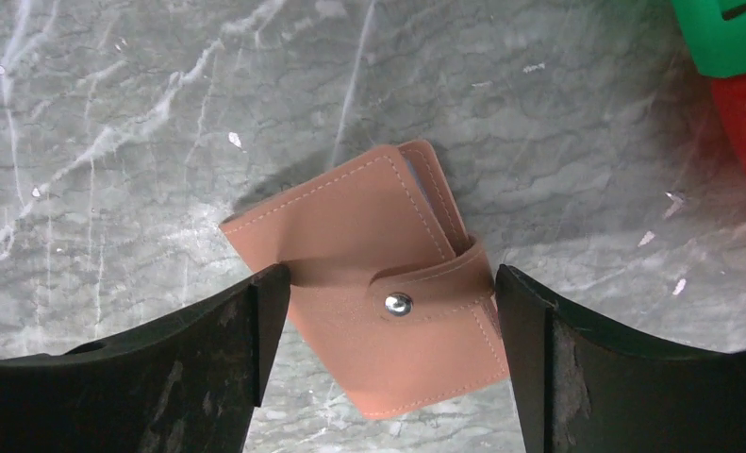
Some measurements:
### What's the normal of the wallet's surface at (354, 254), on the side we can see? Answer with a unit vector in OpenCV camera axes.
x=-0.14, y=0.41, z=-0.90

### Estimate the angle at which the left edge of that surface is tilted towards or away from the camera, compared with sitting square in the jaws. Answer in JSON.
{"direction": "away", "degrees": 3}

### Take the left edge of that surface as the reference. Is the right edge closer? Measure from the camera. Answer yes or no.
Yes.

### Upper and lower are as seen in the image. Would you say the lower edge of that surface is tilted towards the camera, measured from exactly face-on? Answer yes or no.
No.

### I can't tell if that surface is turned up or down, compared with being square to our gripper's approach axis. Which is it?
Up.

